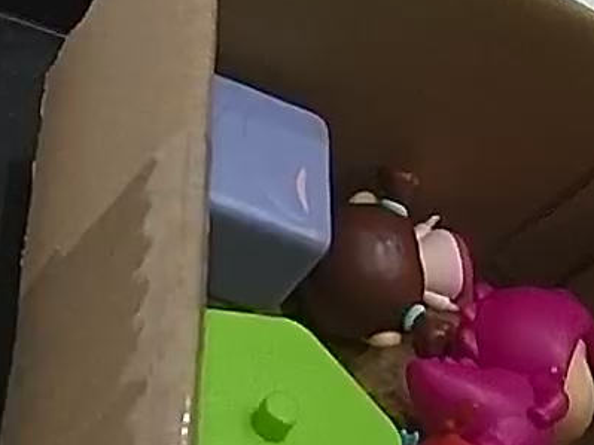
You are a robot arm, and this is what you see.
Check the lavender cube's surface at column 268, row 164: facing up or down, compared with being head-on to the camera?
up
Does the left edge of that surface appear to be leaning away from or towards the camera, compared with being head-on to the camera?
towards
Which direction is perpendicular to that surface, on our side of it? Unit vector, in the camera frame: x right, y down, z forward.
(0.54, -0.48, -0.69)
